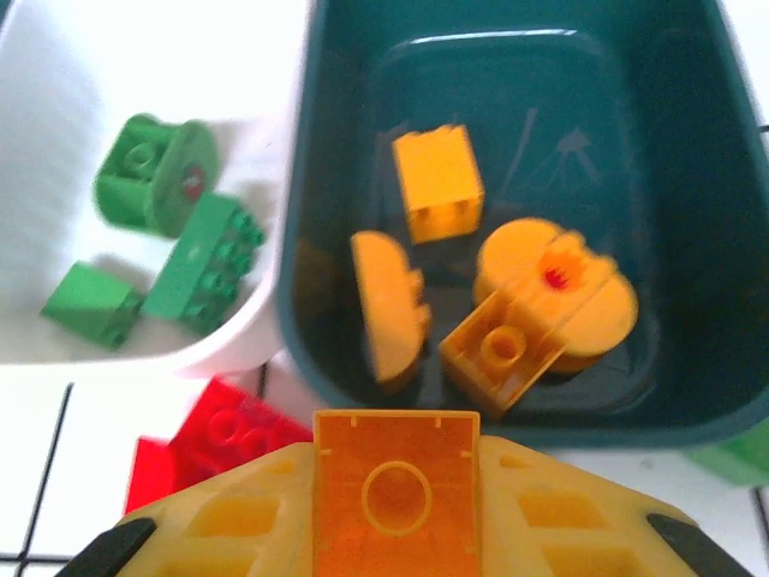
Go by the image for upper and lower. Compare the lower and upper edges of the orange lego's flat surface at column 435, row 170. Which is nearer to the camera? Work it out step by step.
Normal (right, down, forward): (-0.11, -0.37, -0.92)
Result: Lower.

